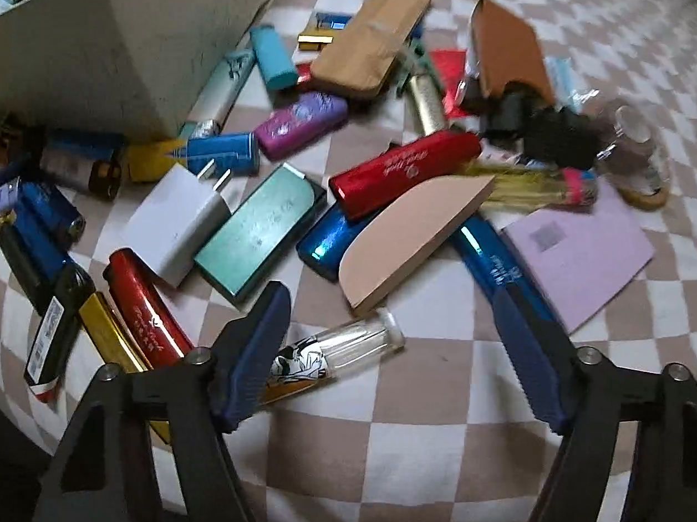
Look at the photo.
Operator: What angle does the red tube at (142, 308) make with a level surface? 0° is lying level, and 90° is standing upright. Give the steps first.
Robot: Ends: lower (175, 362); upper (114, 252)
Axis, upper to lower (right, down, forward): [0.69, 0.69, -0.22]
Up: [0.00, -0.31, -0.95]
Result: 0°.
